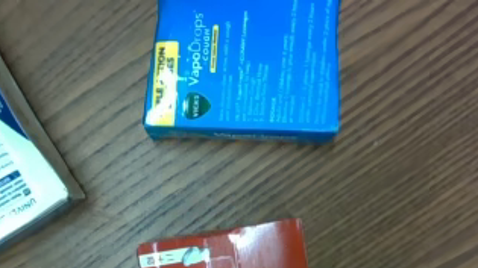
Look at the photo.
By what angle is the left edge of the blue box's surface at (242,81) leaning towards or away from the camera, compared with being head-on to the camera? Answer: Towards by 3°
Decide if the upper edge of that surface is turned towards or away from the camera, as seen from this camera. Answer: Away
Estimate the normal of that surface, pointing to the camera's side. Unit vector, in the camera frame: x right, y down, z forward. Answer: x=0.05, y=-0.13, z=-0.99
